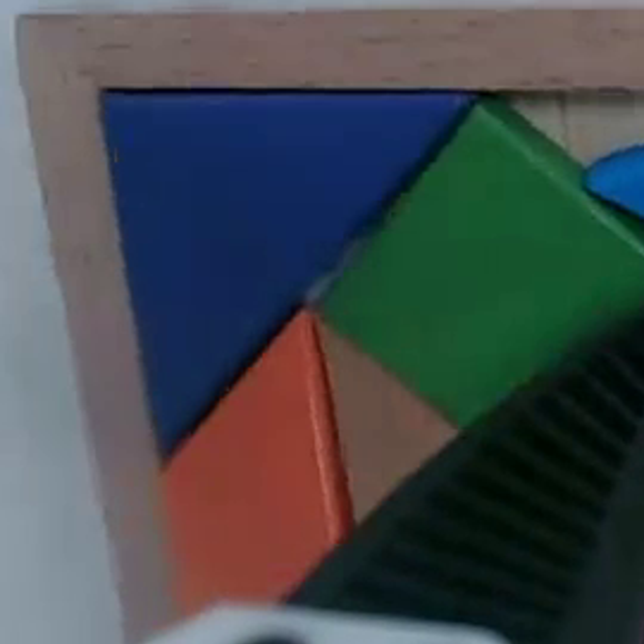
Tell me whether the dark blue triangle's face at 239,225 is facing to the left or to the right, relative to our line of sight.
To the left
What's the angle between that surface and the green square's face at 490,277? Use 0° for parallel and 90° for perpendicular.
1°
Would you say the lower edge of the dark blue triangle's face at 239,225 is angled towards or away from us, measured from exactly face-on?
Away from us
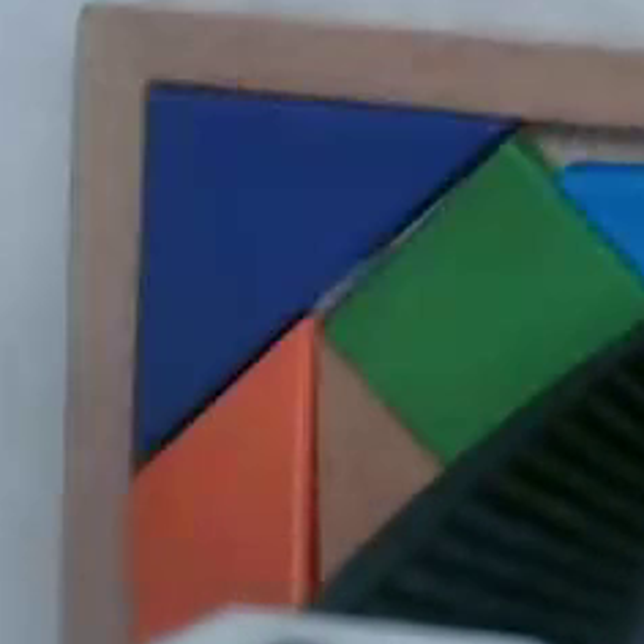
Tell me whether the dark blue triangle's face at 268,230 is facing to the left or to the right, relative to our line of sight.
To the left
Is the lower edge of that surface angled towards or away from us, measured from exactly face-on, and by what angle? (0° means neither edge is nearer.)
Away from us by 11°
